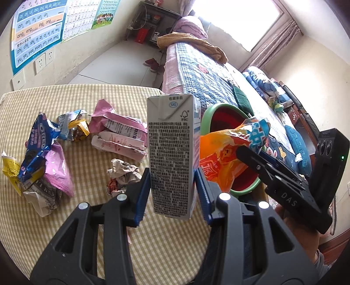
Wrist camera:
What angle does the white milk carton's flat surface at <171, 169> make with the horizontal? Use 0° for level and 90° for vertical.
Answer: 63 degrees
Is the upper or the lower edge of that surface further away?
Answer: Lower
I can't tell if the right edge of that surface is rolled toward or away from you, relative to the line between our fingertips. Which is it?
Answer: Toward
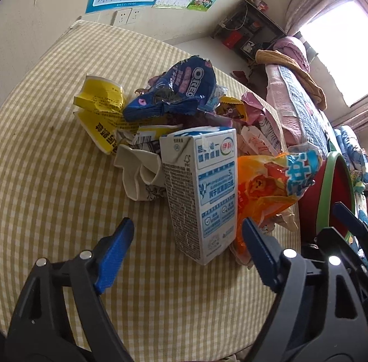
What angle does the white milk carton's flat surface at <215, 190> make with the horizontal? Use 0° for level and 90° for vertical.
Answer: 30 degrees
